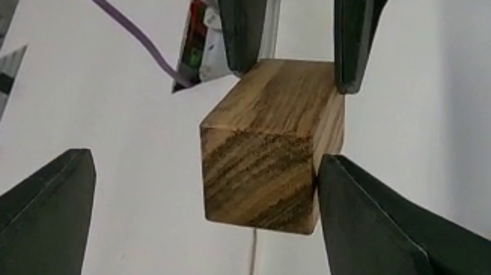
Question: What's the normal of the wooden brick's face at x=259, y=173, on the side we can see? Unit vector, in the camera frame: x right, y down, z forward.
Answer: [-0.28, 0.34, -0.89]

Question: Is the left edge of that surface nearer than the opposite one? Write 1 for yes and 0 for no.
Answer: 0

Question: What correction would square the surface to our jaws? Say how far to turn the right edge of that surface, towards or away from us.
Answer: Turn it 20 degrees away from us.

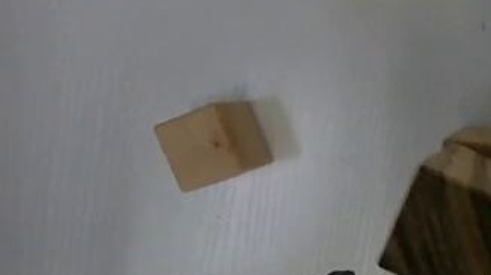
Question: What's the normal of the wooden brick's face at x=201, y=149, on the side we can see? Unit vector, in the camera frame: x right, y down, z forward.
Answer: [-0.43, 0.09, -0.90]

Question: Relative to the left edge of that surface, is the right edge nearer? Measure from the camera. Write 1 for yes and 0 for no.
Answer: 1

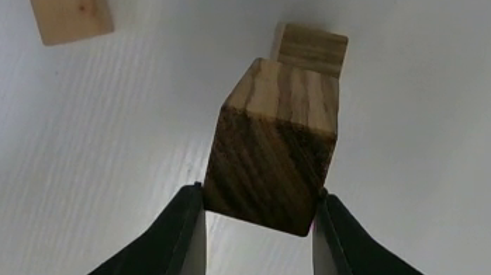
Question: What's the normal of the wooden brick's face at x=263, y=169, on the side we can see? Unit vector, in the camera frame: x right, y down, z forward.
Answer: [-0.18, 0.31, -0.93]

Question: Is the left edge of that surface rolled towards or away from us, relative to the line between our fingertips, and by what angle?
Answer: 8 degrees away.

